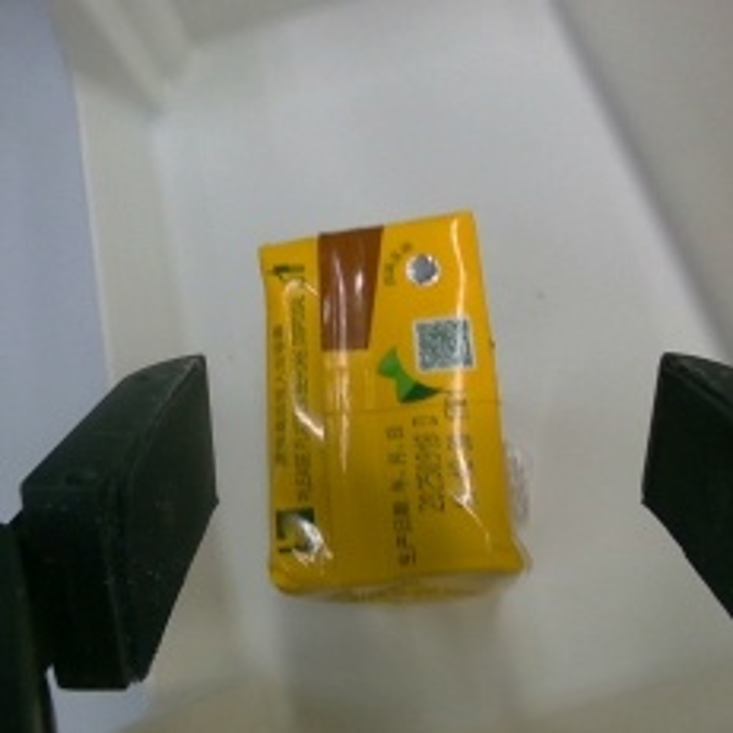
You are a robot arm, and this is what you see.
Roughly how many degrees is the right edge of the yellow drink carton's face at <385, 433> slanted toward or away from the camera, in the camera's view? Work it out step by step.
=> Normal (right, down, forward): [-0.21, -0.30, -0.93]
Result: Toward the camera by 11 degrees
